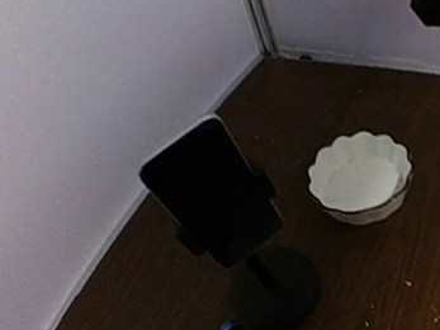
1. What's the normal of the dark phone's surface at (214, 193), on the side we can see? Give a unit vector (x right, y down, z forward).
[0.38, 0.50, -0.78]
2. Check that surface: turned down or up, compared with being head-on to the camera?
down
